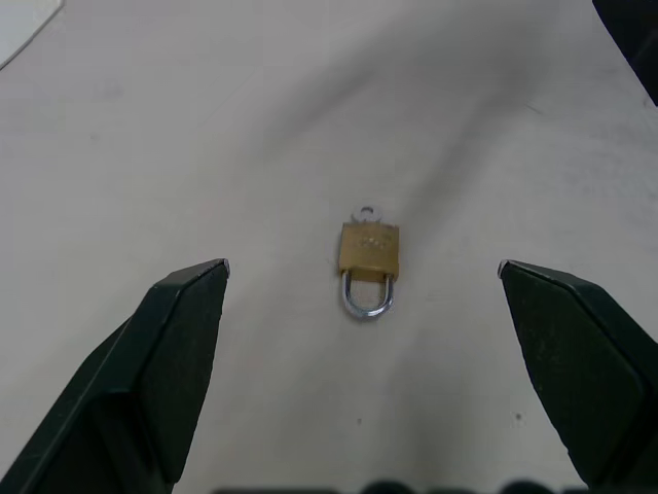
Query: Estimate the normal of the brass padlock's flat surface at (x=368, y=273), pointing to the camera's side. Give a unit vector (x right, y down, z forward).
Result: x=-0.01, y=-0.49, z=-0.87
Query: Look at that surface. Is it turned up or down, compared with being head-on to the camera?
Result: Up
